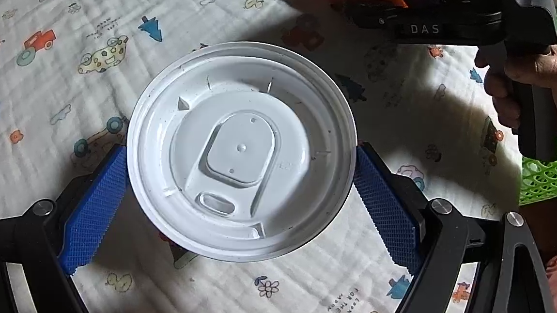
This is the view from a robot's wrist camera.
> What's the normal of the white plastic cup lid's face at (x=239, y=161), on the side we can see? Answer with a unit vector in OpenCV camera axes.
x=0.15, y=-0.22, z=-0.96
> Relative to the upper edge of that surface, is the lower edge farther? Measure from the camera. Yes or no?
no
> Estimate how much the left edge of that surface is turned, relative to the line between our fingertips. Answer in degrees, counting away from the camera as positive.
-1
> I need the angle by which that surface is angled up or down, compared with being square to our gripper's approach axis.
45° up
